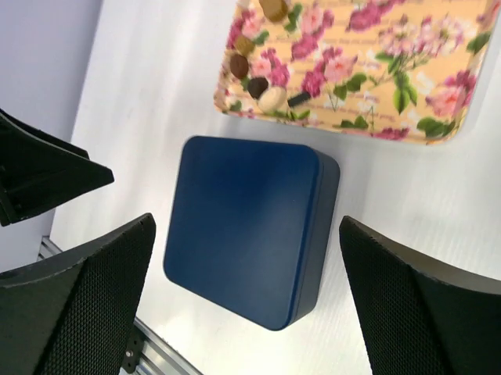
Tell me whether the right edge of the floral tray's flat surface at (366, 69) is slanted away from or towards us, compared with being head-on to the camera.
Towards
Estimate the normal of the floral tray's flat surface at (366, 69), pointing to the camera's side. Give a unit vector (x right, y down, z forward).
(-0.56, -0.07, -0.83)
